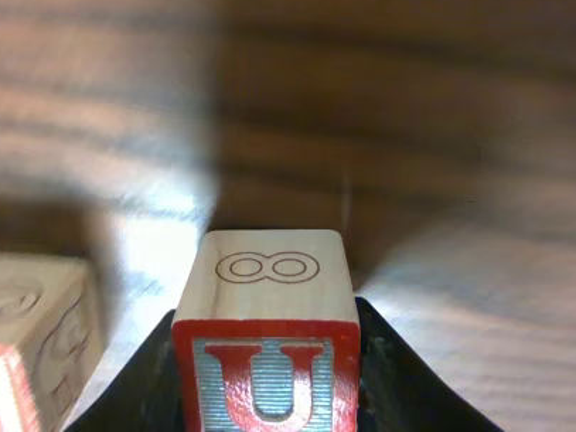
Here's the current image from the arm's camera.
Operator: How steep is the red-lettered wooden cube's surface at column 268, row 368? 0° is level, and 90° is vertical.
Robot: 6 degrees
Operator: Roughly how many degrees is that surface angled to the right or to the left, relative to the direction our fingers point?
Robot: 3 degrees left
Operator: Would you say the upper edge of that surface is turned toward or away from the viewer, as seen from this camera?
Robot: toward
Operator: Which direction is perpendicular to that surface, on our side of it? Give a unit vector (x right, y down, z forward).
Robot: x=0.01, y=0.36, z=-0.93
